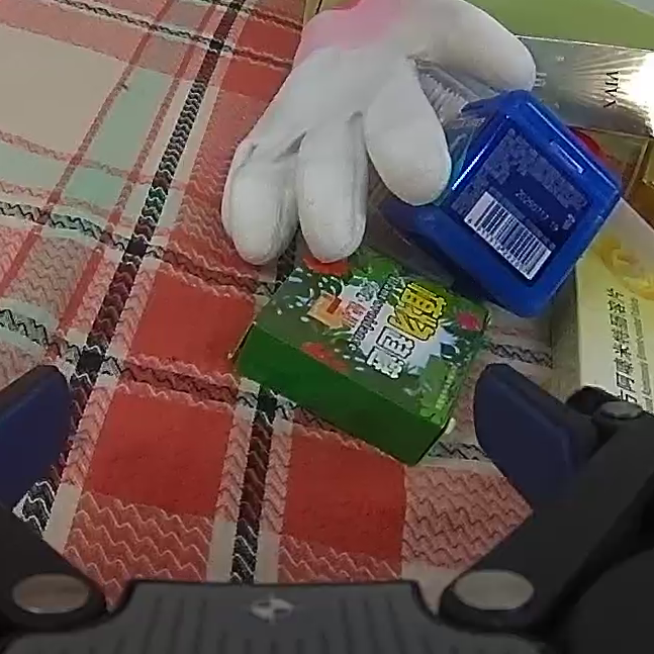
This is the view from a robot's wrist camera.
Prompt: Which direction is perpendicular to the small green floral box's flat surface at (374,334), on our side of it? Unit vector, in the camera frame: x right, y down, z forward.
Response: [0.31, -0.68, -0.67]

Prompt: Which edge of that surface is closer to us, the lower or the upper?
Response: the lower edge

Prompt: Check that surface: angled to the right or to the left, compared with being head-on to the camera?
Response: to the right

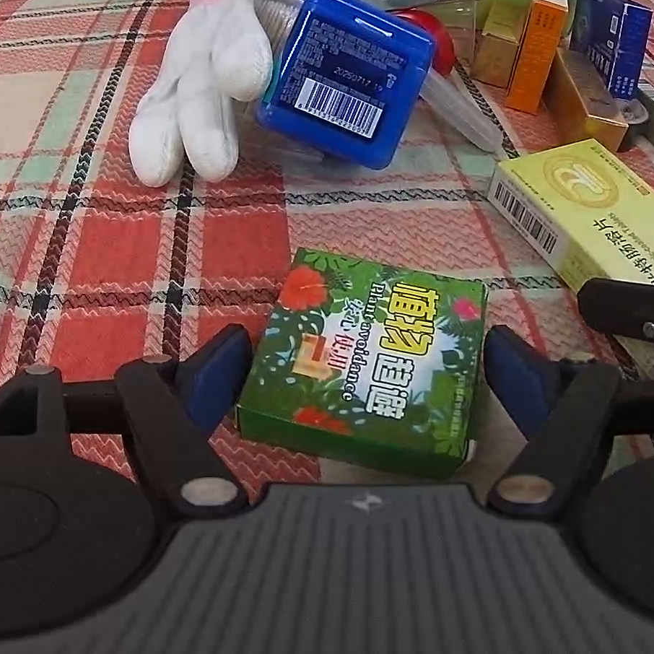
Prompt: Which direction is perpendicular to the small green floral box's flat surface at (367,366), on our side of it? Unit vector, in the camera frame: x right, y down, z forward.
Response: [0.02, -0.55, -0.83]

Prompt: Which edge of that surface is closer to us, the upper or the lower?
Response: the lower edge

